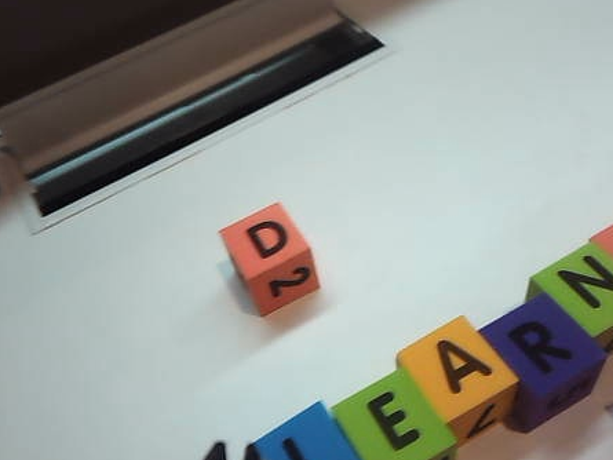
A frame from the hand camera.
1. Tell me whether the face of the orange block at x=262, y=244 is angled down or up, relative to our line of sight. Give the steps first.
Normal (right, down, forward): [-0.14, -0.60, -0.79]
Result: up
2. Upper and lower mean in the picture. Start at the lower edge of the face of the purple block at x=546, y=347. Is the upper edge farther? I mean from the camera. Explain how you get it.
Normal (right, down, forward): [-0.14, -0.62, -0.78]
Result: yes
